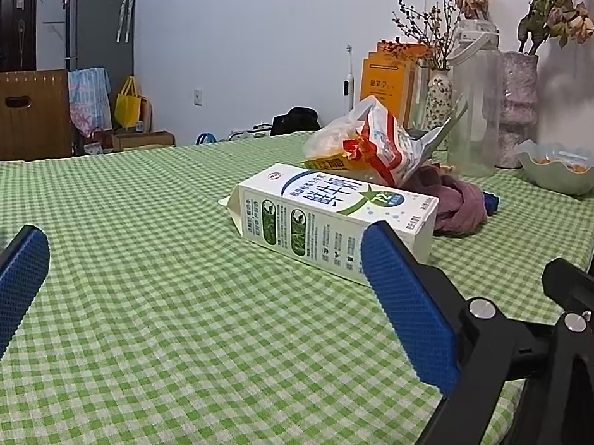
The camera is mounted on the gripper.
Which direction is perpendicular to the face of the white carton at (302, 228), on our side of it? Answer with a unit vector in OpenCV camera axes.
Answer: [-0.58, 0.41, -0.70]
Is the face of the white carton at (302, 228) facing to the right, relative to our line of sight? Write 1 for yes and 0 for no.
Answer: 0
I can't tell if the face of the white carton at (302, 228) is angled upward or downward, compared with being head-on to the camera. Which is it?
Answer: Down
